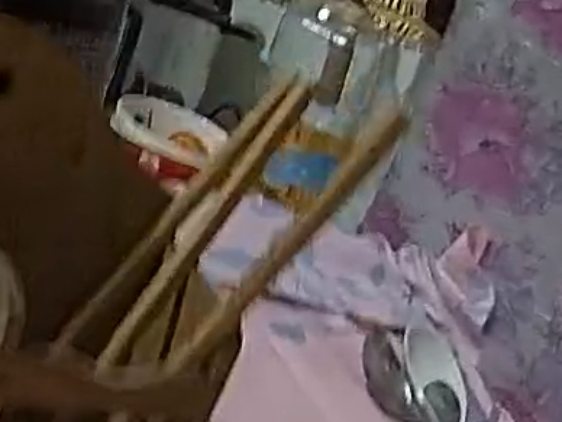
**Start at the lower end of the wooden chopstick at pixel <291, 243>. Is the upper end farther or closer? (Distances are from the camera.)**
closer

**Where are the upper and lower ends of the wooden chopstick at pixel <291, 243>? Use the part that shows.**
<402, 112> and <174, 375>

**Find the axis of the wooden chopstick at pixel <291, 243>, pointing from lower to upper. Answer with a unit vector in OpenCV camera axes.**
(0.63, -0.73, -0.26)

